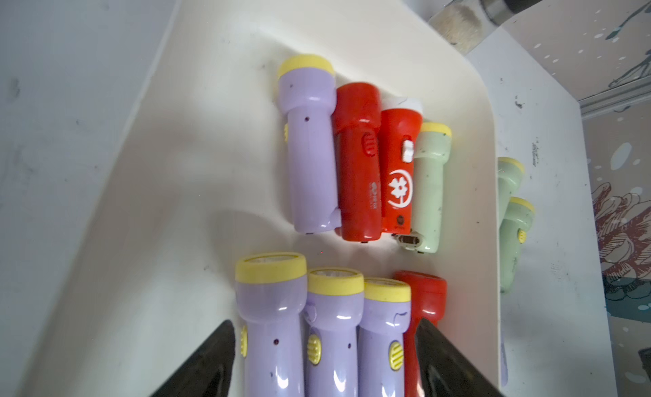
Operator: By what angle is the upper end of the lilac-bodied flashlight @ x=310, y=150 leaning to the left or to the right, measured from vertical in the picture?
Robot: 2 degrees left
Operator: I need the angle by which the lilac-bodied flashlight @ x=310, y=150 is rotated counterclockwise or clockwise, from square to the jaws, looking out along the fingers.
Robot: 3 degrees CCW
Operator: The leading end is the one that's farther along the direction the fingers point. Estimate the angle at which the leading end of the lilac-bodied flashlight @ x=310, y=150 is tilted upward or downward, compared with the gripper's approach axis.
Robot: 62 degrees up
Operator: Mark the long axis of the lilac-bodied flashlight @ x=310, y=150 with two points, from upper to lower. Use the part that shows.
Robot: x=306, y=54 and x=313, y=233
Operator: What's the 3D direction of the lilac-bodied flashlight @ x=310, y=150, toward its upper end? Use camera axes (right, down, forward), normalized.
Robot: [-0.04, -1.00, 0.02]
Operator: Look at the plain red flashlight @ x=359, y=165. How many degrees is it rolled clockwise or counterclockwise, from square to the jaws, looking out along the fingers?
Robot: 2 degrees CCW
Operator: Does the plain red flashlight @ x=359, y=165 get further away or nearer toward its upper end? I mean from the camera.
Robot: further away
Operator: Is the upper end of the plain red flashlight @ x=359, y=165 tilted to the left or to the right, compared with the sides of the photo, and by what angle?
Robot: 3 degrees left
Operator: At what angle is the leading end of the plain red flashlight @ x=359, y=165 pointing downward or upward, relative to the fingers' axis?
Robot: 59 degrees up
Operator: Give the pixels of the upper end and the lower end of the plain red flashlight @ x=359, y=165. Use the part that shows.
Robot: x=355, y=82 and x=362, y=242
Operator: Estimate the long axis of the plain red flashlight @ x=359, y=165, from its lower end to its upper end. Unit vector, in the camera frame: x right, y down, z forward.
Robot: [-0.04, -1.00, 0.08]
